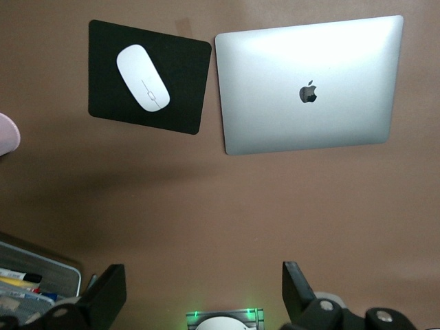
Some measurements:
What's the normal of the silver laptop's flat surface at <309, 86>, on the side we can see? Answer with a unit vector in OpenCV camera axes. (-0.03, 0.35, -0.93)
